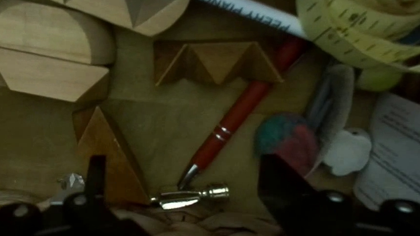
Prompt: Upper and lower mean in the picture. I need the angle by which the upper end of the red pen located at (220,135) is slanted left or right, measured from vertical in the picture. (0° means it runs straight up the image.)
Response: Right by 38 deg

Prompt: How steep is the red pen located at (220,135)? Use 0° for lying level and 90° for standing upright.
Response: 2 deg

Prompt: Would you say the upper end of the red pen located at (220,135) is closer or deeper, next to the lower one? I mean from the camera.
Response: Closer

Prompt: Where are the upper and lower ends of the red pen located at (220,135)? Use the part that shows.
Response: (265,78) and (178,188)

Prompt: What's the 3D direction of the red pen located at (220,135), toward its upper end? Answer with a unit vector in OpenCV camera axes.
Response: [0.58, -0.79, -0.21]

